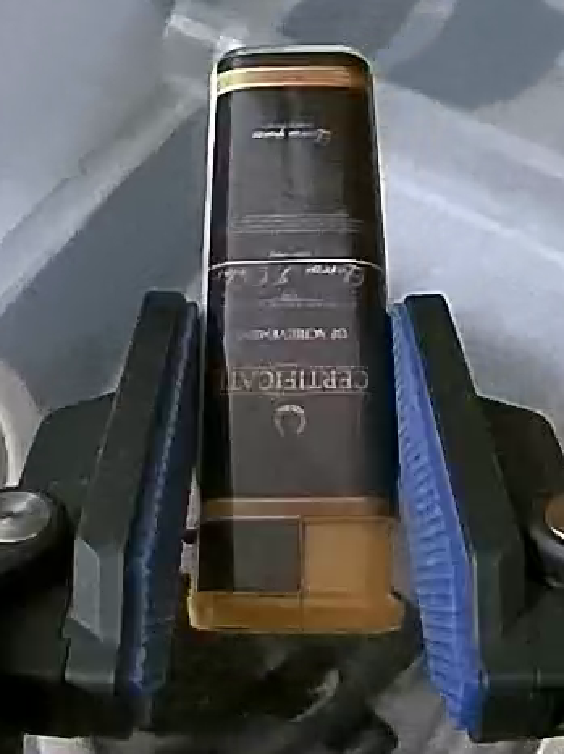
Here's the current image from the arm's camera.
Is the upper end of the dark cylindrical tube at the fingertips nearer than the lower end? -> no
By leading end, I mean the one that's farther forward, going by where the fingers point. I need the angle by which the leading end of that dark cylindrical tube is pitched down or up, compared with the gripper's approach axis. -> up by 42 degrees
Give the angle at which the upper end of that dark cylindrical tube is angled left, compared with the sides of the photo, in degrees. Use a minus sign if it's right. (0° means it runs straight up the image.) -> 2
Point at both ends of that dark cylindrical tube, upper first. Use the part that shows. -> <288, 49> and <306, 633>
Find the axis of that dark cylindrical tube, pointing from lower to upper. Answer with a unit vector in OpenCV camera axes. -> (-0.02, -0.96, 0.28)
